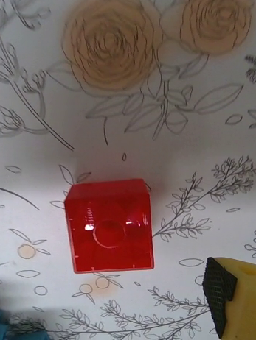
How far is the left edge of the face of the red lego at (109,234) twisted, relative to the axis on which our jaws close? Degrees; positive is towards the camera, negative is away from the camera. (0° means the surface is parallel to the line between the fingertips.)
-4
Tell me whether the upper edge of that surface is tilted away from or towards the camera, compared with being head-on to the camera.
towards the camera
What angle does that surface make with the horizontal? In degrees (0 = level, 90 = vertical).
2 degrees
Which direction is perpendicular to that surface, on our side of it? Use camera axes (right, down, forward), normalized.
[0.05, 0.23, -0.97]
